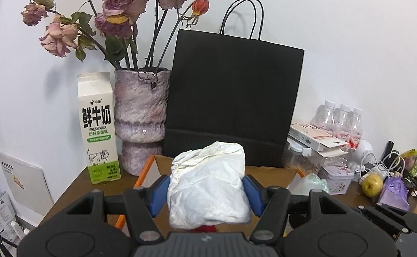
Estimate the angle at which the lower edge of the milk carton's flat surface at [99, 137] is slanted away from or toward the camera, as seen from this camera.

Away from the camera by 22°.

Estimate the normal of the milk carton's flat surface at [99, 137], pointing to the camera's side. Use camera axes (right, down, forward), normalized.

(0.58, 0.33, -0.74)

